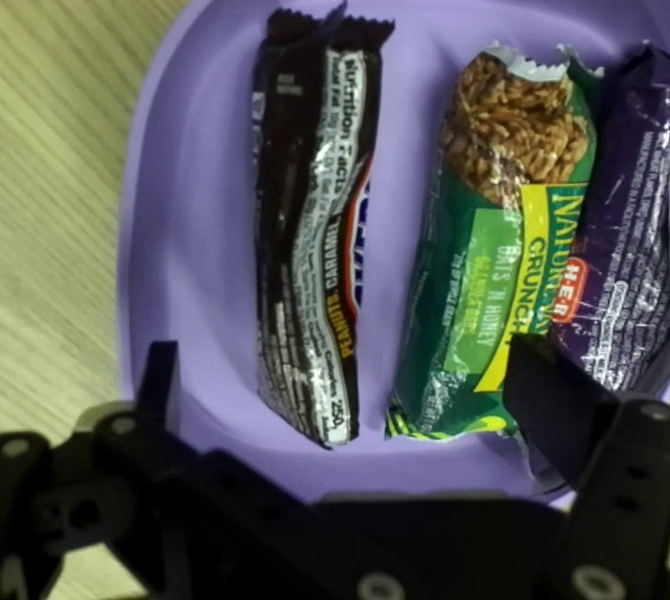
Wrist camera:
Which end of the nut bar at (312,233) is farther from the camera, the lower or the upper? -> lower
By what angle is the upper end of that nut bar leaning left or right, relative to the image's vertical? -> right by 3°
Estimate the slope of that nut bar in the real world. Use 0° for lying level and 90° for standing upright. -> 6°
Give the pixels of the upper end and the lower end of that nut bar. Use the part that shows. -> (323,6) and (302,445)
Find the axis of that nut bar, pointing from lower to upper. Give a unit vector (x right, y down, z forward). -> [0.06, -0.95, -0.30]
